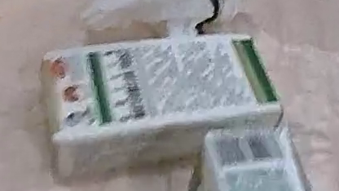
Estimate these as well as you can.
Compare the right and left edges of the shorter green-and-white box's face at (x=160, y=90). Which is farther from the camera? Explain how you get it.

Normal (right, down, forward): (0.16, -0.62, -0.77)
Result: Right

